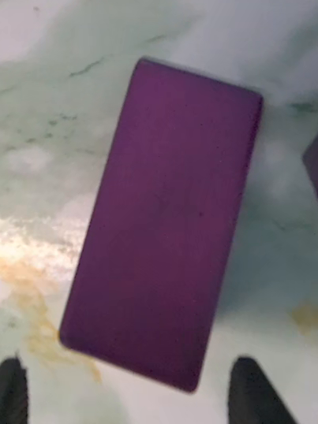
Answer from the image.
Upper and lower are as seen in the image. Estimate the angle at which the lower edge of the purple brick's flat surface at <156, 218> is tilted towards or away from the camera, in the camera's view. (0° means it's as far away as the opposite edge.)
away from the camera by 1 degree
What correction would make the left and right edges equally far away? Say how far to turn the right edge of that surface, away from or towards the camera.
turn it away from the camera by 3 degrees
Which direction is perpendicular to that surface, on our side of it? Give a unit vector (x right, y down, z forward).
[-0.05, 0.00, -1.00]
